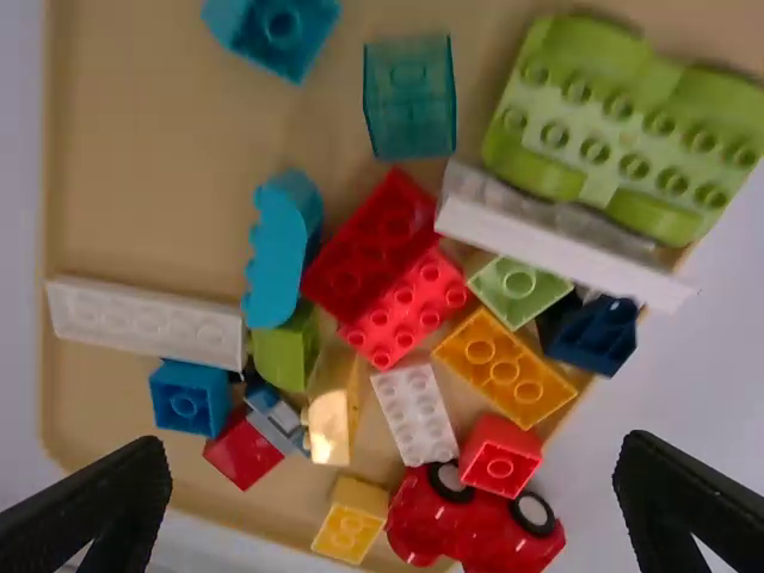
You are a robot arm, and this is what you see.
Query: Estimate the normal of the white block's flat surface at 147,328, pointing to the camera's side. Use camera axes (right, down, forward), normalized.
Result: (-0.14, 0.39, -0.91)
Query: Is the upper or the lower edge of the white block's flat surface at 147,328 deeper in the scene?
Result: Lower.
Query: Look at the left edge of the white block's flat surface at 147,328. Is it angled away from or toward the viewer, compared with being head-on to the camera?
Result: Away.
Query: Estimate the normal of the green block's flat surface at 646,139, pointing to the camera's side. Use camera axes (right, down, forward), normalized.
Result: (-0.09, 0.53, -0.84)
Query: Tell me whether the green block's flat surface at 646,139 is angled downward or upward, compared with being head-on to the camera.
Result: Down.
